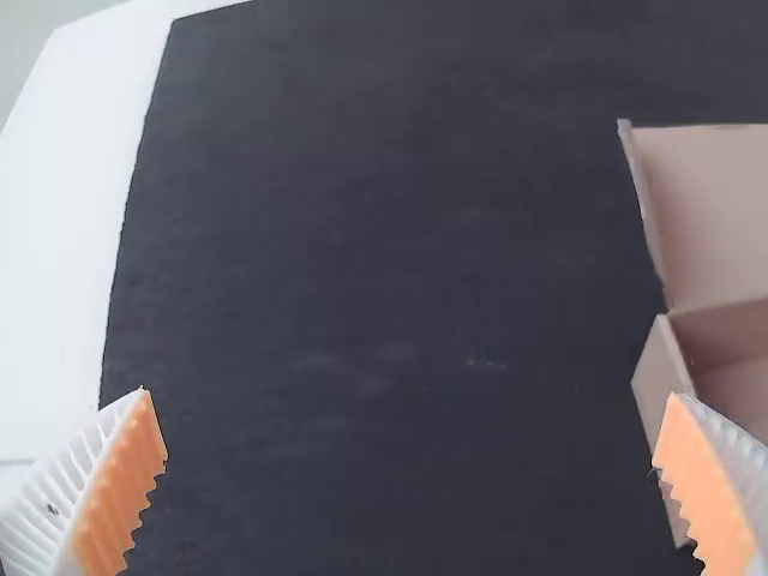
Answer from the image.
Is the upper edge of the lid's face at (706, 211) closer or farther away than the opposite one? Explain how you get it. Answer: Normal (right, down, forward): [0.02, -0.35, -0.94]
Result: farther away
